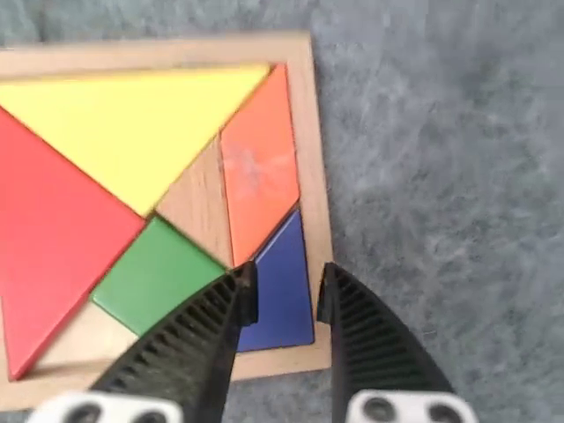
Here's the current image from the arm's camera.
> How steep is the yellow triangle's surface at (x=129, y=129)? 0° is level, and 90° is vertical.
2 degrees.
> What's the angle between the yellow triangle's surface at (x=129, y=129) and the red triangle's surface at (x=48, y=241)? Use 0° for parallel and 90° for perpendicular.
3 degrees.
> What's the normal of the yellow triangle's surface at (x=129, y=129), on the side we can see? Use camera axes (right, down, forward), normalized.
(0.12, -0.03, -0.99)
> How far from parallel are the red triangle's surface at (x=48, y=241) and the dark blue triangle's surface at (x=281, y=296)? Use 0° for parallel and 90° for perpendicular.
1 degree.
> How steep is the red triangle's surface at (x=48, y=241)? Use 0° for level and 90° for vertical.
1 degree.
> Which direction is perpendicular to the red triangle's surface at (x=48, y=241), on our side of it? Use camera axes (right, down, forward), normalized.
(0.09, 0.00, -1.00)
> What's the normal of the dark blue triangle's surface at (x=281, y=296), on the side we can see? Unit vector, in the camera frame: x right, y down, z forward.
(0.08, -0.02, -1.00)
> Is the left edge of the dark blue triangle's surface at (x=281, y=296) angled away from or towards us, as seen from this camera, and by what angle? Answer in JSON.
{"direction": "towards", "degrees": 4}
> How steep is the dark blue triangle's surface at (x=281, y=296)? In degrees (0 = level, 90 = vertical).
1 degree.
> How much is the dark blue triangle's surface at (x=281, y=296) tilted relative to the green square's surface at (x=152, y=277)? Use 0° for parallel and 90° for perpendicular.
2 degrees.
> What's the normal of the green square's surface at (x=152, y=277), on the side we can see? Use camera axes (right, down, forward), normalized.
(0.11, -0.01, -0.99)
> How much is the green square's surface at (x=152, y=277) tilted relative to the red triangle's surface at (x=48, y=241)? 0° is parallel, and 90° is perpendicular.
1 degree.
